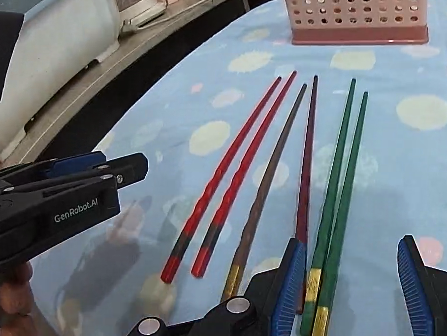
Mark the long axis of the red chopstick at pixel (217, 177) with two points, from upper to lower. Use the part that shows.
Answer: (280, 76) and (164, 282)
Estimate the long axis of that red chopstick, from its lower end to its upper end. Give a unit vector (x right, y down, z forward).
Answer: (0.44, -0.74, 0.51)
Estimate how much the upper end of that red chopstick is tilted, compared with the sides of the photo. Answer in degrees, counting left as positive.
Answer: -29
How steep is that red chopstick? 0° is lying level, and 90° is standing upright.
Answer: 0 deg
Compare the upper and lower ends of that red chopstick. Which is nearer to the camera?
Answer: the lower end
